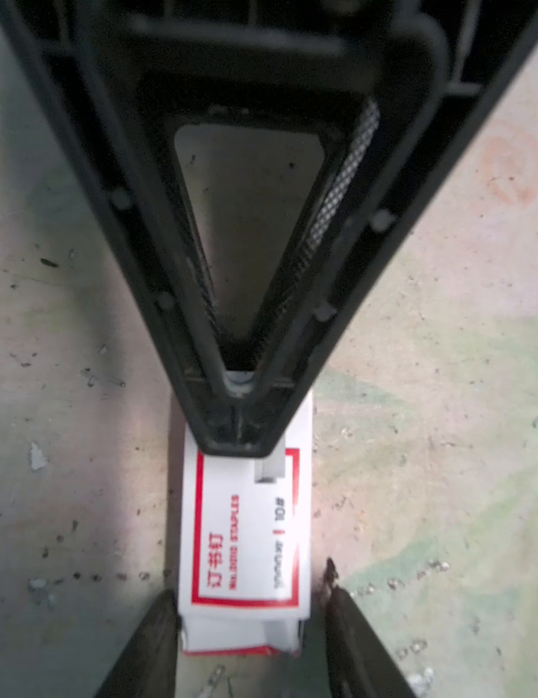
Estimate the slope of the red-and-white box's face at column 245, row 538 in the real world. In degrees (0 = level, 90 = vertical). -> 5°.
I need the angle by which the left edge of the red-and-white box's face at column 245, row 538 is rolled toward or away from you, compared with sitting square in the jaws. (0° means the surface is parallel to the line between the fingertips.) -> 2° away.
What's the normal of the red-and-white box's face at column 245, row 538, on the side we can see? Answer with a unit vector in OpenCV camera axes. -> x=0.01, y=-0.29, z=-0.96
